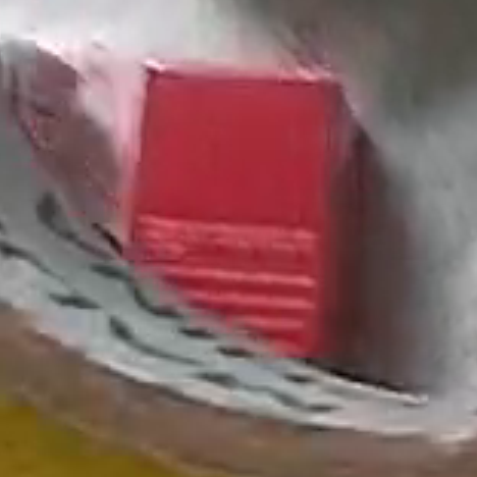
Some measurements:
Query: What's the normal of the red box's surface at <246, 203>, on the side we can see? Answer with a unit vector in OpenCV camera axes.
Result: (-0.14, -0.20, -0.97)
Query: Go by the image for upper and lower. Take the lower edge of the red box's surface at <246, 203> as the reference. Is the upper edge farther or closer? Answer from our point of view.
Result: Farther.
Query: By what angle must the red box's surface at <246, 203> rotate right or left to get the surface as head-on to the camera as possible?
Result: Turn it right by 8 degrees.
